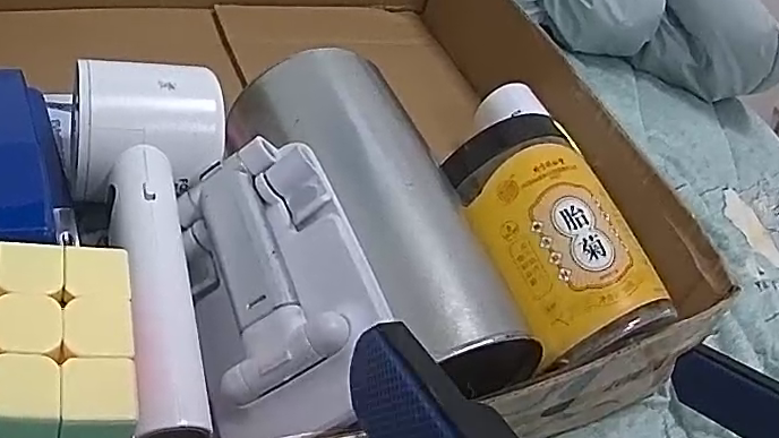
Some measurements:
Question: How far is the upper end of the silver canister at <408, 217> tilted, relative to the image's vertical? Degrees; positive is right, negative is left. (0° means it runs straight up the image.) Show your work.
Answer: Ends: upper <297, 45>; lower <504, 394>
Result: -31

